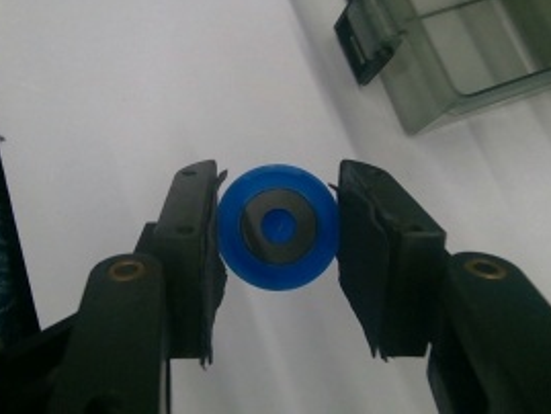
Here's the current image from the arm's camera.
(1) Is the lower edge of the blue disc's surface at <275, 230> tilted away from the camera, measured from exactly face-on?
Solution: Yes
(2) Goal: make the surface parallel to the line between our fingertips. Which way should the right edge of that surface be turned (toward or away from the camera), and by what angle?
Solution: 0°
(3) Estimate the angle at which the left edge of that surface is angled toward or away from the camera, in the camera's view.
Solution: Toward by 5°
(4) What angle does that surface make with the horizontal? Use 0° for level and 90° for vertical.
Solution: 16°
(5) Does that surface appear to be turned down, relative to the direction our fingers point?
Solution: No
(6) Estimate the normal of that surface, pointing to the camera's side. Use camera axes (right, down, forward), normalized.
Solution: (0.09, 0.13, -0.99)
